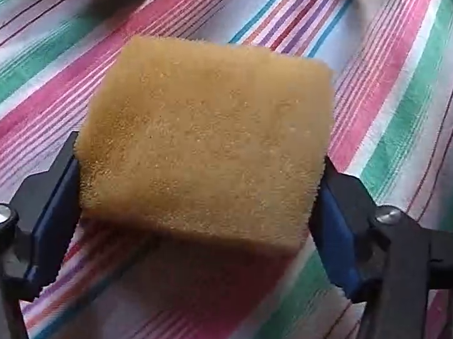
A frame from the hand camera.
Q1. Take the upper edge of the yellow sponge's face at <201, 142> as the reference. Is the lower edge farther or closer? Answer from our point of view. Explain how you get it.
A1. Normal (right, down, forward): [0.01, -0.16, -0.99]
Result: closer

